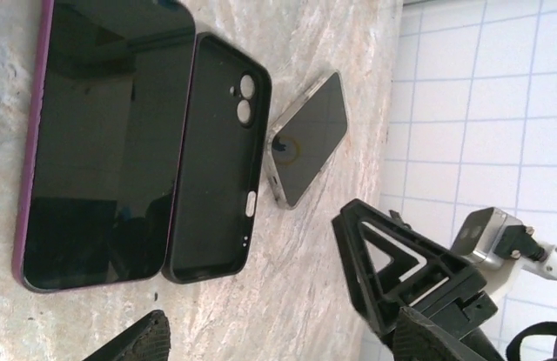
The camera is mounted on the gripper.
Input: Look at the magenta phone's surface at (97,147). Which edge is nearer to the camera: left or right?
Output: the left edge
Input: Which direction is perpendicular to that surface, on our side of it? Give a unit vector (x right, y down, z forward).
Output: (0.83, 0.08, -0.54)
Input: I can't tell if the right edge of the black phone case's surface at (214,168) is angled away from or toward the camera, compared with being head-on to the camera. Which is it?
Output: away from the camera
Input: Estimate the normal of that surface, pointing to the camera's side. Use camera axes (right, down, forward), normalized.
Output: (0.85, 0.07, -0.52)
